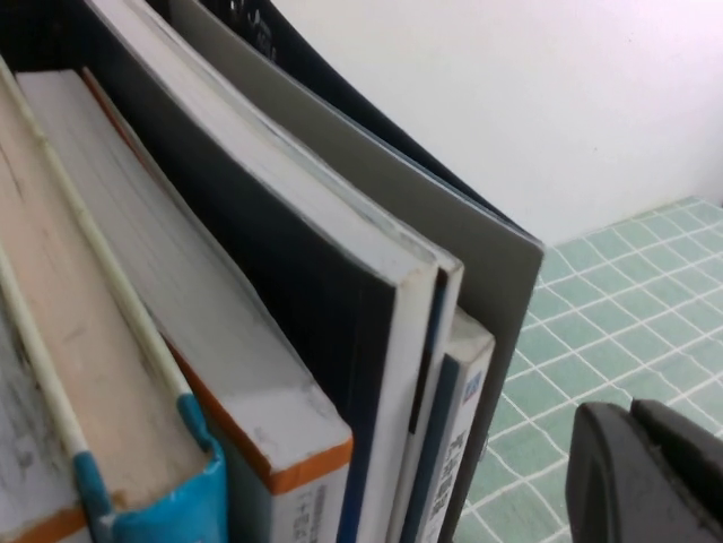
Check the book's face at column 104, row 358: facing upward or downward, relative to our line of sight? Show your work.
Normal (right, down, forward): (0.20, -0.81, -0.55)
Result: upward
